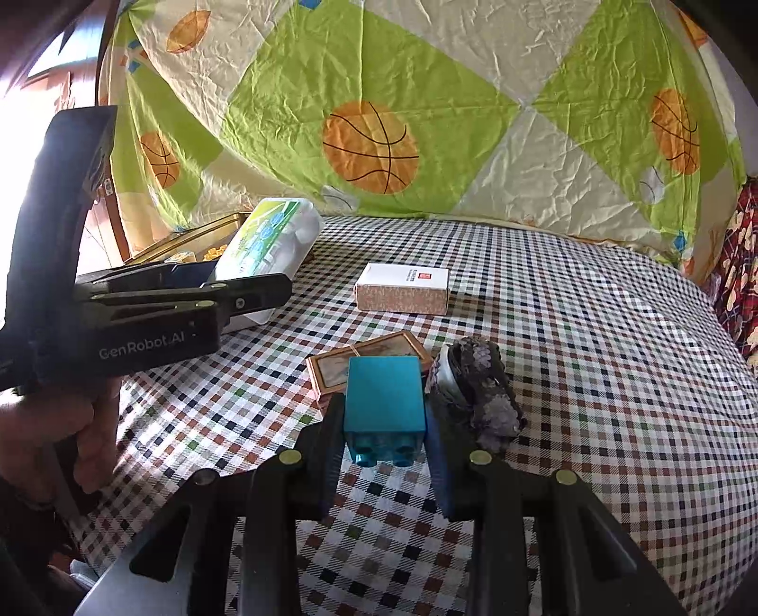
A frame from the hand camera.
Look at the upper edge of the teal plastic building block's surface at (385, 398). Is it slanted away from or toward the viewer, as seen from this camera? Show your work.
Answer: Normal (right, down, forward): [-0.08, -0.77, -0.64]
Result: Away.
